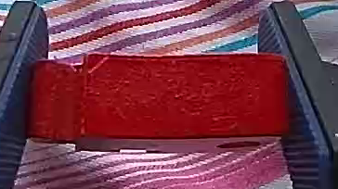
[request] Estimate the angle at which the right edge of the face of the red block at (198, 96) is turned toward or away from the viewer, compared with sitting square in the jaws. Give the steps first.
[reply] Normal (right, down, forward): x=0.08, y=-0.16, z=-0.98
Line between the fingertips: x=1.00, y=-0.01, z=0.05
Result: away from the viewer by 2°
